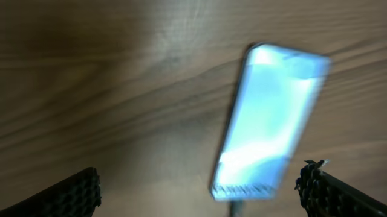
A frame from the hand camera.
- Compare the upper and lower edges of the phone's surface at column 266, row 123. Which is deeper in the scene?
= lower
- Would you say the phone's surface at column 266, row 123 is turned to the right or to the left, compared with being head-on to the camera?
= right
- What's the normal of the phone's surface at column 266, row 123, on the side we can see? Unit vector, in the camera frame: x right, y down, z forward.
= [0.22, 0.38, -0.90]
